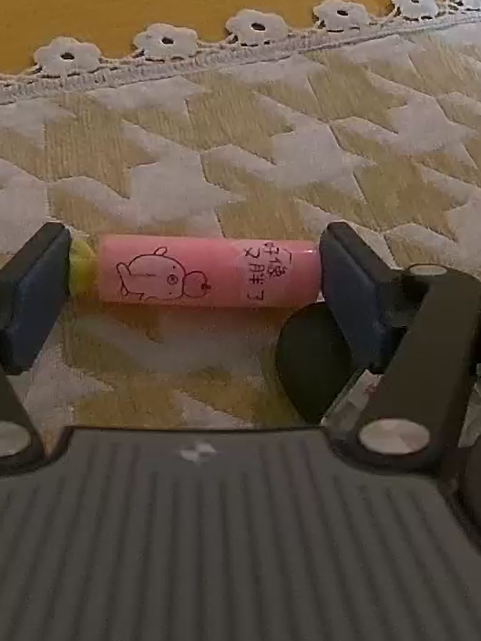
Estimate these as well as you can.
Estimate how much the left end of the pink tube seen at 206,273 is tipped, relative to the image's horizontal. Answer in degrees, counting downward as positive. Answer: -2
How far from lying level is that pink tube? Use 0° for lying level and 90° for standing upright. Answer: 7°.
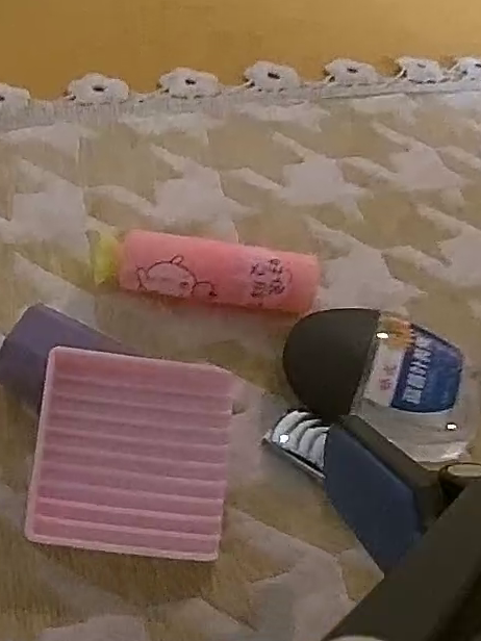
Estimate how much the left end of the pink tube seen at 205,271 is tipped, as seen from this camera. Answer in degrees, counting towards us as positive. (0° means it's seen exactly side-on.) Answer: 2
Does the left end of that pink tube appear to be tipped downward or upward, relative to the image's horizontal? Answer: Up.
